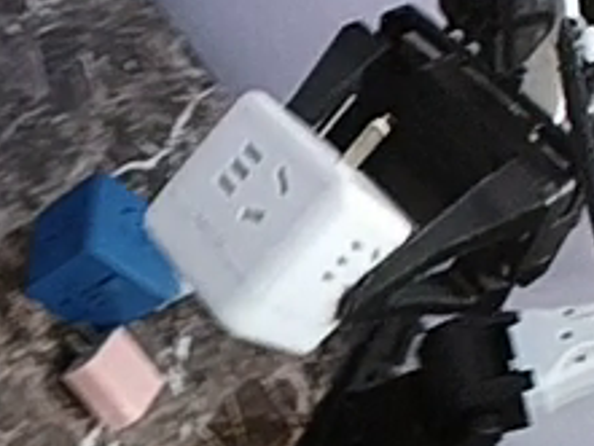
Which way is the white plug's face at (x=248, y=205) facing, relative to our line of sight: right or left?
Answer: Left.
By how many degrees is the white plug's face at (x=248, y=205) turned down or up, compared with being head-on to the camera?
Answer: 17° up.
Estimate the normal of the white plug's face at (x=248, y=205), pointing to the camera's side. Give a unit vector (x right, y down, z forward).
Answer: (-0.42, -0.25, -0.87)
